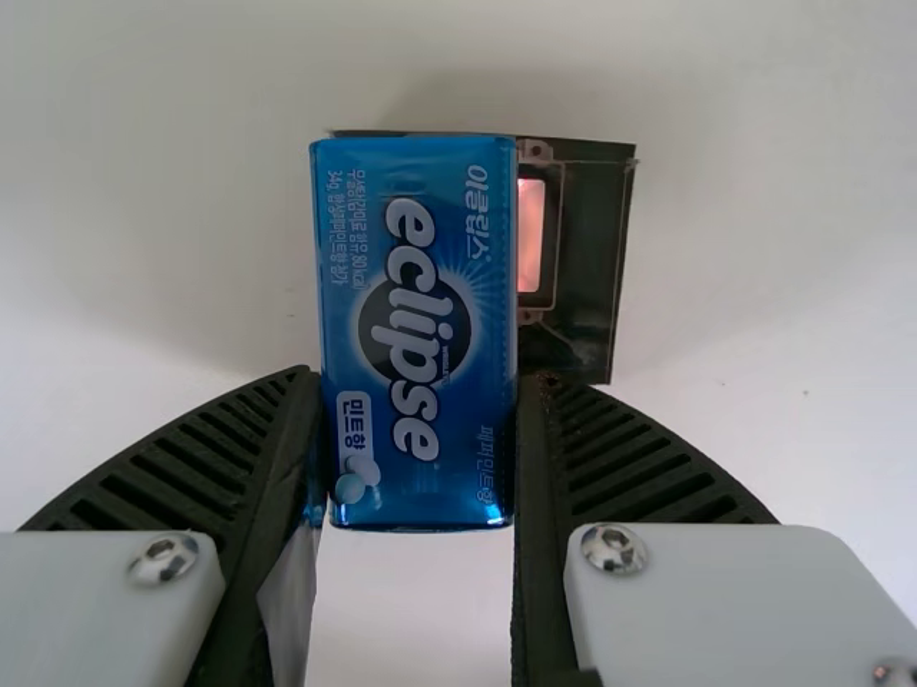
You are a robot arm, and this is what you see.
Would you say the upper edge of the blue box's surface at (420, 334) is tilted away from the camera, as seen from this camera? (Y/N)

N

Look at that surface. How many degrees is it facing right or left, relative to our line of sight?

4 degrees left

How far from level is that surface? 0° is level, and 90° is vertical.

6 degrees

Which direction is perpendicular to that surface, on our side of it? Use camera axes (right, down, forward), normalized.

x=-0.01, y=0.18, z=-0.98

